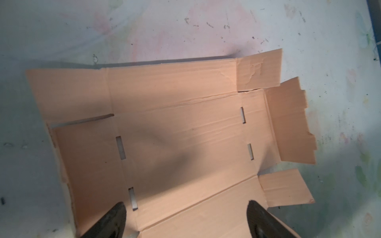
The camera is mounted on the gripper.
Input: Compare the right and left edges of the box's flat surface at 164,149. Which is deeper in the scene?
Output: Right.
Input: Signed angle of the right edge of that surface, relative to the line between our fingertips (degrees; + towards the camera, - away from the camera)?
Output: -19
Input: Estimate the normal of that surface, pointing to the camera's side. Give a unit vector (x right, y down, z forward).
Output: x=0.37, y=-0.15, z=-0.92
